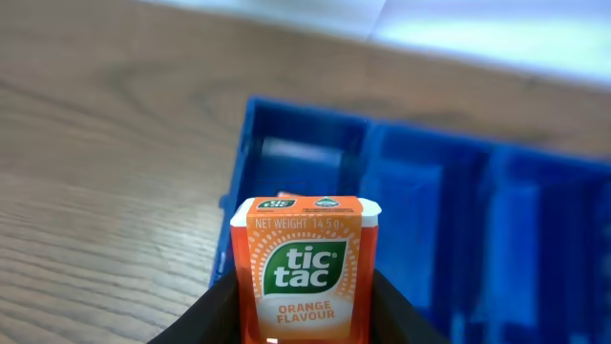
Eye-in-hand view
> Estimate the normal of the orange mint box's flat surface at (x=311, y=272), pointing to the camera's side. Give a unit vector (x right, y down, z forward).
x=-0.04, y=0.25, z=-0.97
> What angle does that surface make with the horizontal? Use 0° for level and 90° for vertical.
29°.
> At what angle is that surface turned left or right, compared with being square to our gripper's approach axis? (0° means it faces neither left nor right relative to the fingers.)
2° left.
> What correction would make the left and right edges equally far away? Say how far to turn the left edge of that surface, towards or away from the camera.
Turn it 2° towards the camera.
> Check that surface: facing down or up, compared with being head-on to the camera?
Down.
